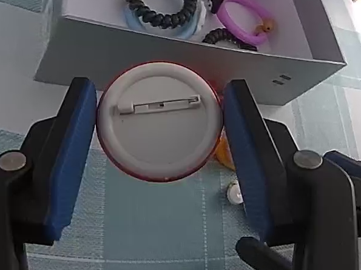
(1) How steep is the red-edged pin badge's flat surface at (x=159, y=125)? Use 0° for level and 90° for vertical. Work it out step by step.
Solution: Normal (right, down, forward): x=0.07, y=-0.20, z=-0.98
Up: x=0.49, y=-0.28, z=-0.83
Result: 26 degrees.
